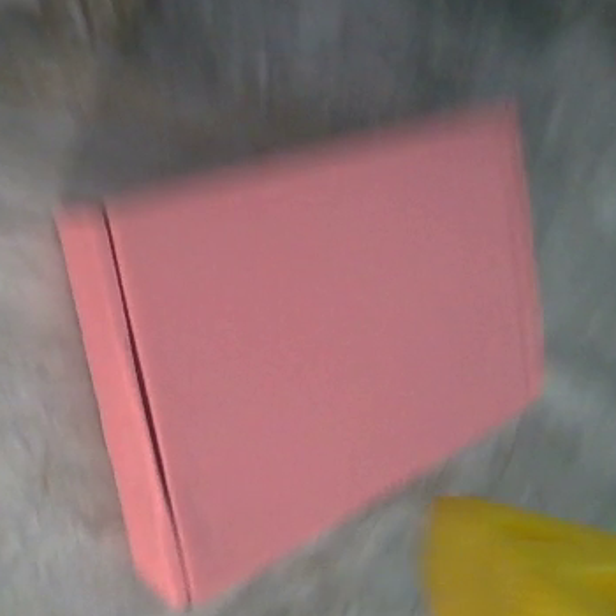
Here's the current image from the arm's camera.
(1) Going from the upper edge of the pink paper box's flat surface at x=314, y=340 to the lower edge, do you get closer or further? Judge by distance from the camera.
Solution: Further.
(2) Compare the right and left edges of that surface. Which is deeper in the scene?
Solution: Right.
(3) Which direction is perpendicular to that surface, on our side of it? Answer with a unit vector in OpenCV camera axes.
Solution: (0.69, 0.10, -0.72)
